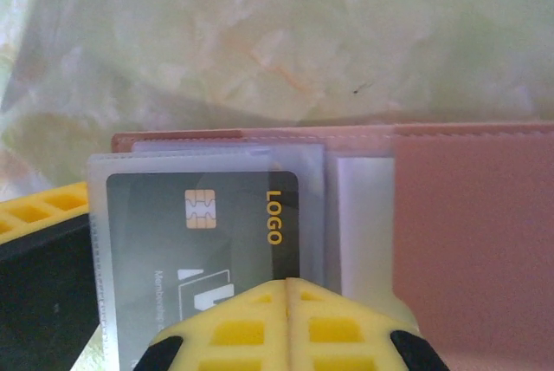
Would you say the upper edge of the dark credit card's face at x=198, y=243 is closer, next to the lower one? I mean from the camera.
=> Yes.
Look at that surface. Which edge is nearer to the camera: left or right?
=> Right.
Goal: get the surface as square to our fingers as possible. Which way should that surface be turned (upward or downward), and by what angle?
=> Turn it 21 degrees down.
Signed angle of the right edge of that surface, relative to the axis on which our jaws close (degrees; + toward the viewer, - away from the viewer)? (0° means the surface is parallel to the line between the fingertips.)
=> 6
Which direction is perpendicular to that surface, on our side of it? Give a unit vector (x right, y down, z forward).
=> [-0.12, 0.14, -0.98]
